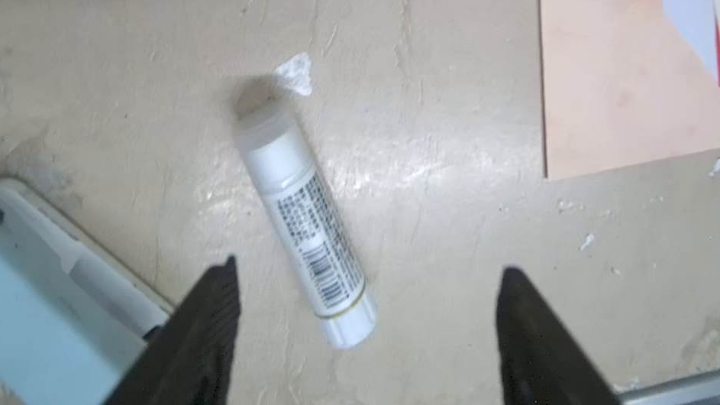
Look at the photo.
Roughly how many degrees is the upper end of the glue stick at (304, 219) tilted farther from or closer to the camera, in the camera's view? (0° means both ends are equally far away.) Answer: closer by 26°
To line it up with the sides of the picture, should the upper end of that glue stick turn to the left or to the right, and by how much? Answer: turn it right by 24°
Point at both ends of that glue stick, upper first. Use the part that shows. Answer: (255, 111) and (360, 342)
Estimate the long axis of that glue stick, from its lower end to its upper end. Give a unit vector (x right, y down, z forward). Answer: x=-0.39, y=-0.80, z=-0.44
